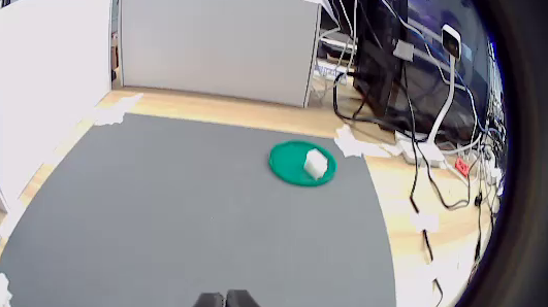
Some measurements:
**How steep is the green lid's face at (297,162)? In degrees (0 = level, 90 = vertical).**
1 deg

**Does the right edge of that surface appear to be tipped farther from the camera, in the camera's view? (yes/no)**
yes

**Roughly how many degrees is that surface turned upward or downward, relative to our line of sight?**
54 deg up

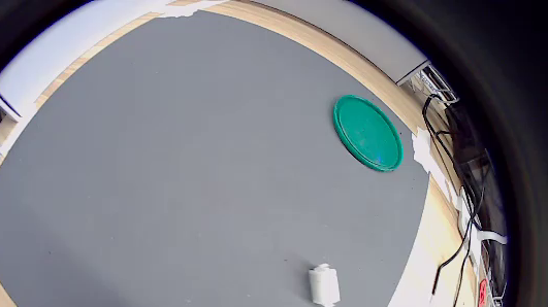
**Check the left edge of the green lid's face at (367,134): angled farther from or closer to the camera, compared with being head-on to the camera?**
closer

